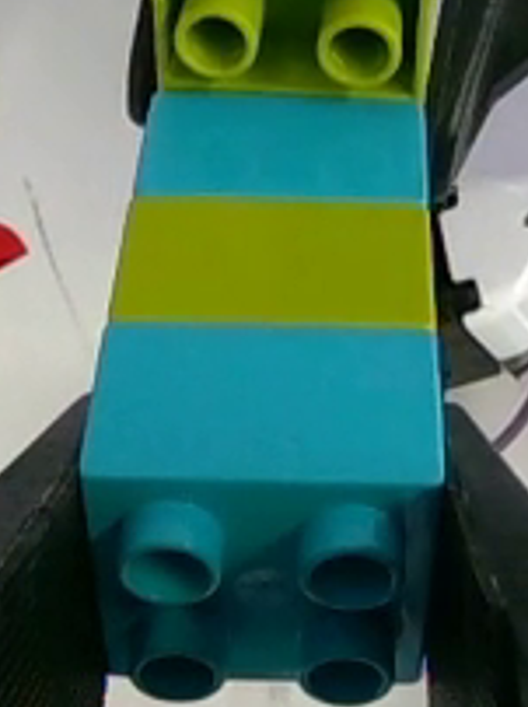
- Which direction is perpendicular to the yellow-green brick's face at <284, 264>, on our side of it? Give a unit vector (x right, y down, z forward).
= (0.00, -0.69, -0.73)
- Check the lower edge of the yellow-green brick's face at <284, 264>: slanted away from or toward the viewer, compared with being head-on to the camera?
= toward the viewer
